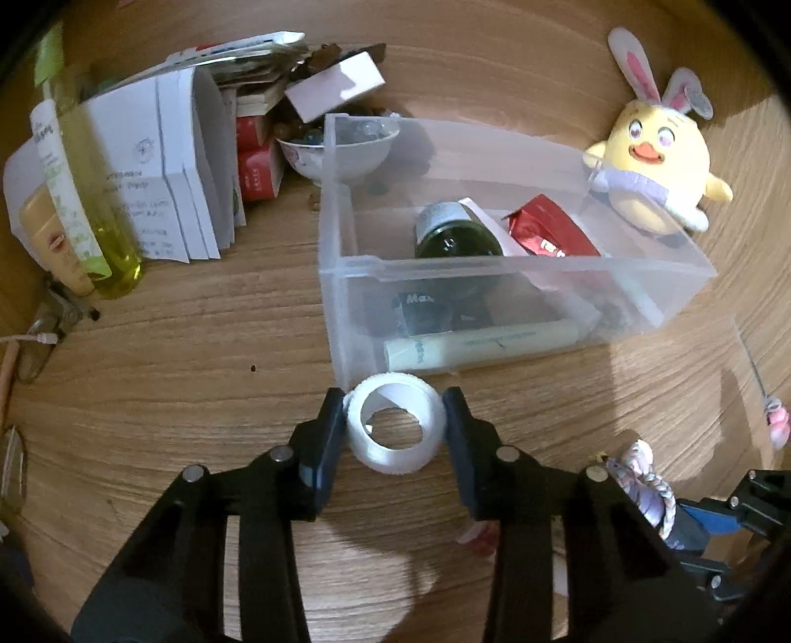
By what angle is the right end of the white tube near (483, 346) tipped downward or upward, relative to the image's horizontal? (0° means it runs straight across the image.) Up by 8 degrees.
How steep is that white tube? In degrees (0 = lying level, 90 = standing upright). 3 degrees.
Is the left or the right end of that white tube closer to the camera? Left.
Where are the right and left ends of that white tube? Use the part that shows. (580, 332) and (385, 358)
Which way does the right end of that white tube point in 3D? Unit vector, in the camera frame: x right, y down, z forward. x=0.97, y=-0.08, z=0.23
